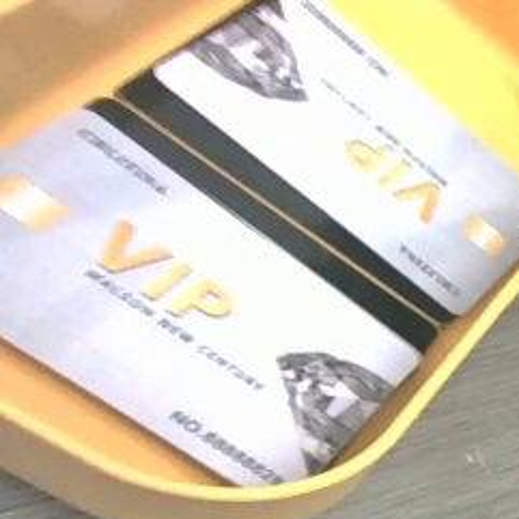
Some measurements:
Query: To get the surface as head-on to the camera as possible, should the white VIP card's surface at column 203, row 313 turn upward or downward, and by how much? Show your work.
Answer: Normal (right, down, forward): [0.18, -0.48, -0.86]
Result: turn it downward by 27 degrees
